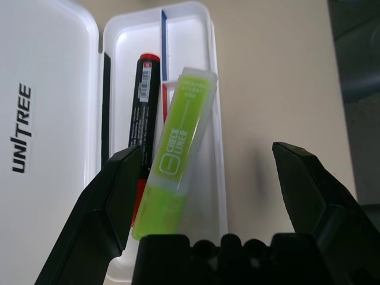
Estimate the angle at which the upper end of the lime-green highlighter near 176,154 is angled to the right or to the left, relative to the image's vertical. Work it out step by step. Ends: upper 201,68; lower 150,243
Result: 16 degrees right
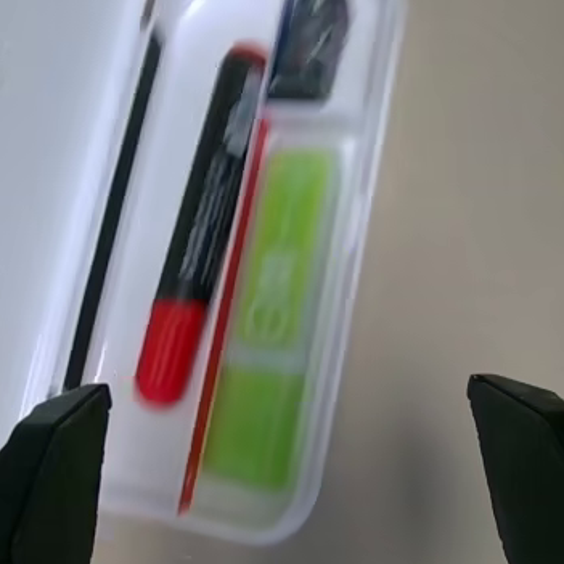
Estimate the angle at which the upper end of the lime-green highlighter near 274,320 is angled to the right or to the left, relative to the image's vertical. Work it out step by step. Ends: upper 307,145; lower 244,486
Result: 11 degrees right
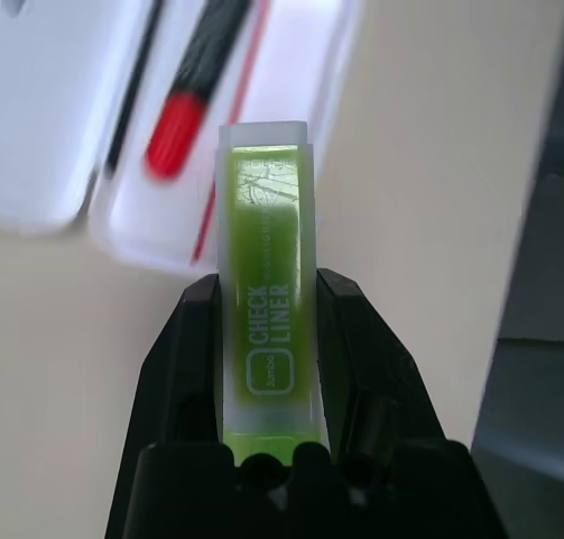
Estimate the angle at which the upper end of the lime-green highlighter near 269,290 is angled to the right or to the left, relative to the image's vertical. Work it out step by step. Ends: upper 262,122; lower 275,464
Result: 2 degrees left
